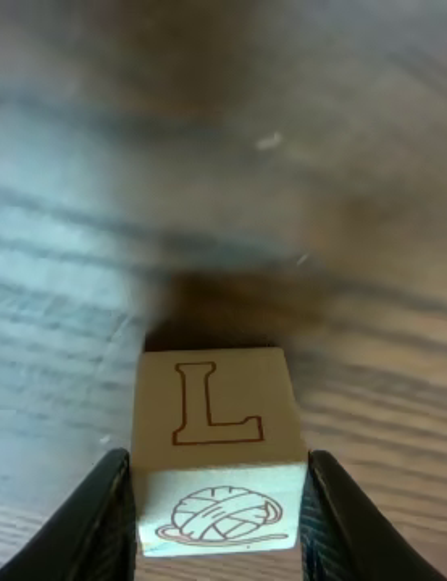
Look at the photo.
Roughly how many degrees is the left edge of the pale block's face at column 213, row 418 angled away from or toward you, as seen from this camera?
1° toward me

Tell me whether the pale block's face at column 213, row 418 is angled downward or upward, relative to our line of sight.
upward

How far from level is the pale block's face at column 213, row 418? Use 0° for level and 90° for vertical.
90°

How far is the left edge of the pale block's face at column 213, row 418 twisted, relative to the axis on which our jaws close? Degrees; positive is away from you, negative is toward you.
-1

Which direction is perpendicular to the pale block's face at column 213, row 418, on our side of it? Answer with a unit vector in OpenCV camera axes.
(0.02, -0.80, -0.60)

